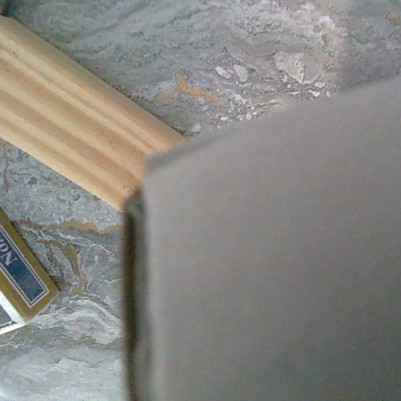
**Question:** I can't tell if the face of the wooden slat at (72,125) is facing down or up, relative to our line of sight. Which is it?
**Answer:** Down

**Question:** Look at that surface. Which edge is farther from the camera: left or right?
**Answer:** The left edge

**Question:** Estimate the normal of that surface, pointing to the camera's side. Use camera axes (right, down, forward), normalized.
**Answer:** (-0.21, 0.31, -0.93)

